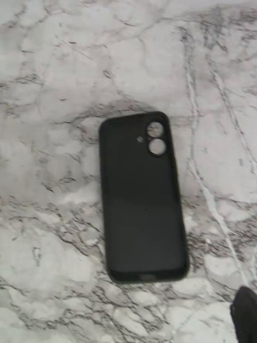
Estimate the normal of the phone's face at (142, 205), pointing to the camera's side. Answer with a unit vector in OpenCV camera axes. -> x=-0.01, y=-0.27, z=-0.96
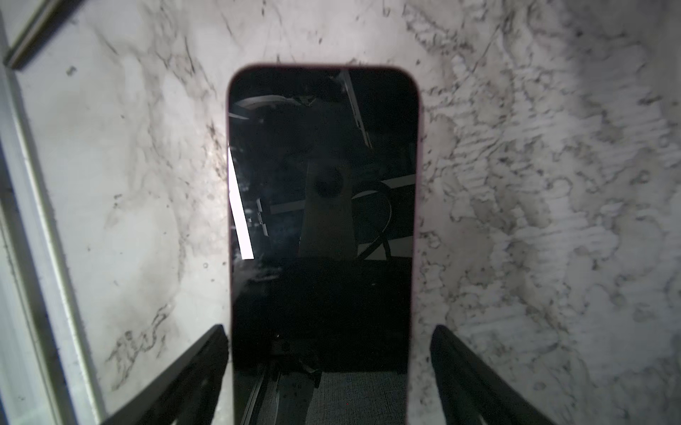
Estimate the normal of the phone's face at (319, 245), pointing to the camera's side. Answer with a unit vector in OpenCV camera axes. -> x=0.06, y=0.09, z=-0.99
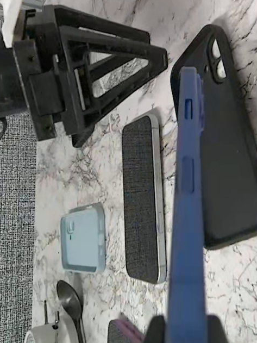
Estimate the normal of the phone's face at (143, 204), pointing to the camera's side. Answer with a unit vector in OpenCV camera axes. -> x=-0.90, y=0.00, z=-0.43
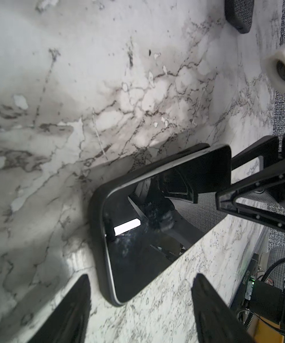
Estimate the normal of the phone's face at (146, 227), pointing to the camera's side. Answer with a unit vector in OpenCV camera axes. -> x=0.70, y=0.13, z=-0.71
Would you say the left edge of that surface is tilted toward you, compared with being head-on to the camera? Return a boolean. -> True
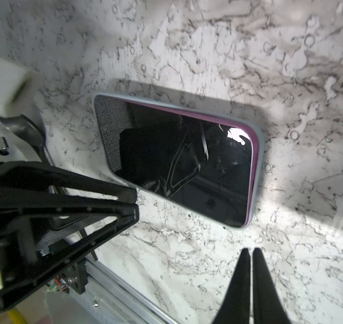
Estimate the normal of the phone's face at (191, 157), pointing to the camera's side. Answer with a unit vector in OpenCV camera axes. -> x=-0.72, y=0.24, z=-0.65
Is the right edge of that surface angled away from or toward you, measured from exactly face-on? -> Toward
